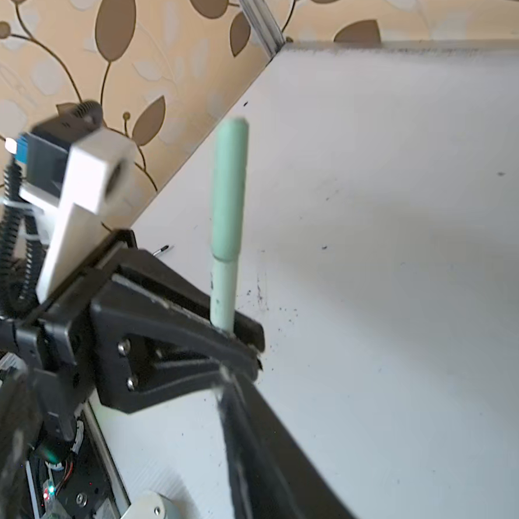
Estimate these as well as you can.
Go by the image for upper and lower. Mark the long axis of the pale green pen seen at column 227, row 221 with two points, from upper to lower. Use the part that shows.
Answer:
column 232, row 117 and column 221, row 330
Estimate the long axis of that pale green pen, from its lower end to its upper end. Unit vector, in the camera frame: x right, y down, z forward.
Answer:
(0.10, -0.80, -0.59)
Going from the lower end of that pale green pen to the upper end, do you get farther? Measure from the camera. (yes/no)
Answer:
no
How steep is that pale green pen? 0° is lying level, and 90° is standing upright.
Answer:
54°
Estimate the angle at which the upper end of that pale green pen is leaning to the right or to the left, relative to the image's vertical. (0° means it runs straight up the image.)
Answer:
3° right
